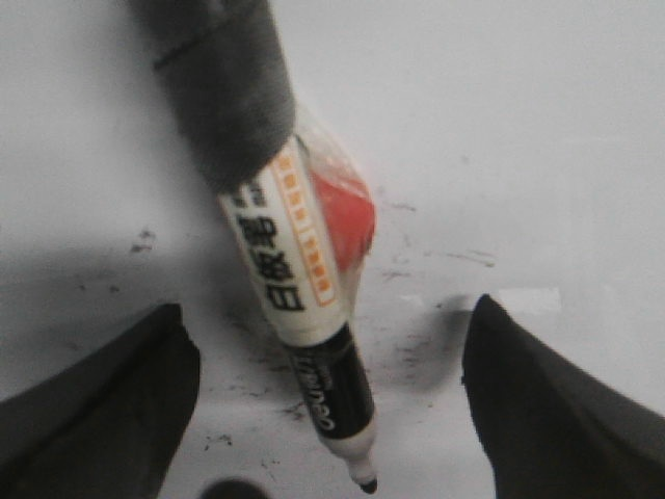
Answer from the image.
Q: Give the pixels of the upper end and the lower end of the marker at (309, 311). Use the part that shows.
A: (254, 149) and (370, 493)
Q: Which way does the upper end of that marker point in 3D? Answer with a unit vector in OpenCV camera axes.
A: [-0.24, -0.82, -0.52]
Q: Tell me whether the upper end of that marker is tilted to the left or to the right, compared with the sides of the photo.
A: left
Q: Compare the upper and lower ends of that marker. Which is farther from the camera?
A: lower
